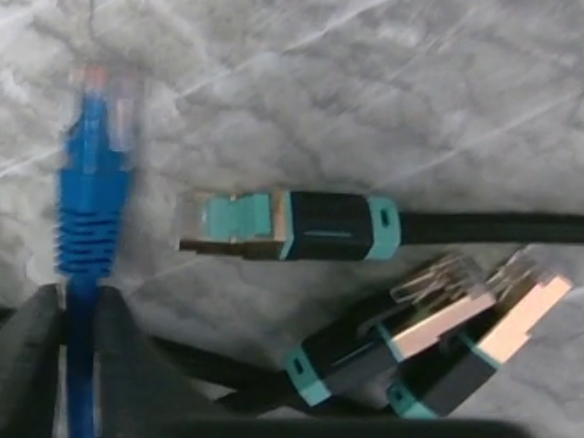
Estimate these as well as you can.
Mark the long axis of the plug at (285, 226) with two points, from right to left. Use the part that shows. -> (400, 230) and (177, 223)
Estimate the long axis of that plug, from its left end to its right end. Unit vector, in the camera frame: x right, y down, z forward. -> x=0.99, y=0.03, z=0.11
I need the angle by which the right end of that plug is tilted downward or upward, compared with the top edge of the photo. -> down by 2 deg
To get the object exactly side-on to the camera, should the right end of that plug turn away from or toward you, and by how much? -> turn it toward me by 6 deg
